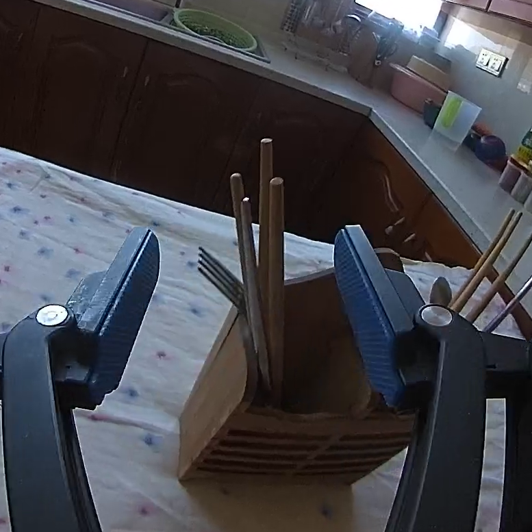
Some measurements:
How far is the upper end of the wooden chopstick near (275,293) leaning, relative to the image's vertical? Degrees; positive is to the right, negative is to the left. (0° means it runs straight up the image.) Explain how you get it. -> Ends: upper (273,177); lower (276,407)
Result: -1
